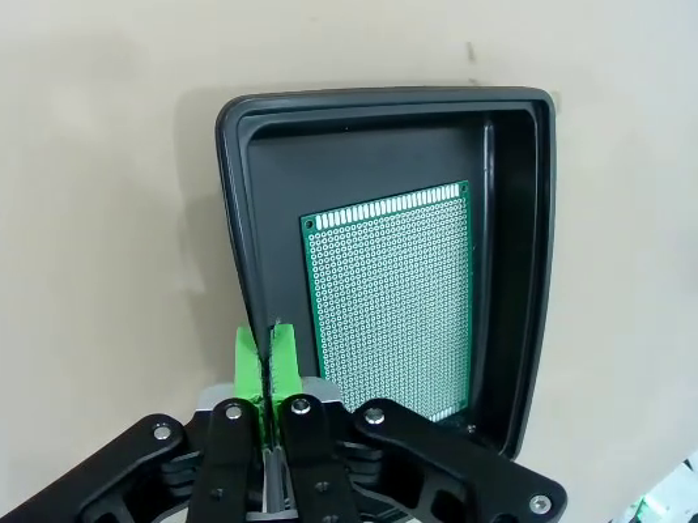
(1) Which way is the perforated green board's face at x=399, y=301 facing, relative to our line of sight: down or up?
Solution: down
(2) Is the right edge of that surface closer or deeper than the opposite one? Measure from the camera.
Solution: deeper
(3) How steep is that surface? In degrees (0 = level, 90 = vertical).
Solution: 2 deg
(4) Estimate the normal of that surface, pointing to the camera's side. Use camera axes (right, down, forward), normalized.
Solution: [0.41, 0.27, -0.87]
